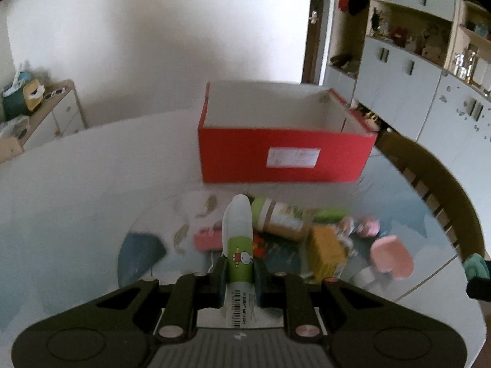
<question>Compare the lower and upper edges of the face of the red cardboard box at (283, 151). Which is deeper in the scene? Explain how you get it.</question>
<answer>Normal (right, down, forward): [0.07, 0.73, -0.68]
Result: Lower.</answer>
